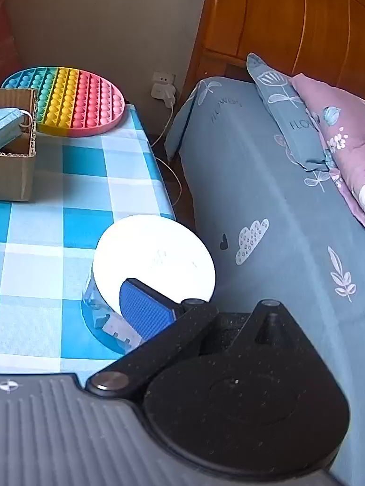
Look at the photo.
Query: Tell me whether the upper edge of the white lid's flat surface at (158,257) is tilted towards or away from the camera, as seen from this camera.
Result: away from the camera
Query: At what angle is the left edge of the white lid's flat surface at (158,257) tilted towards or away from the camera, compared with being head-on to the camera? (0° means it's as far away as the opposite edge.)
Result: 20 deg towards the camera
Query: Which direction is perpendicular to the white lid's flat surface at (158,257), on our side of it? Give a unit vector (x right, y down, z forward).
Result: [0.33, -0.59, -0.73]
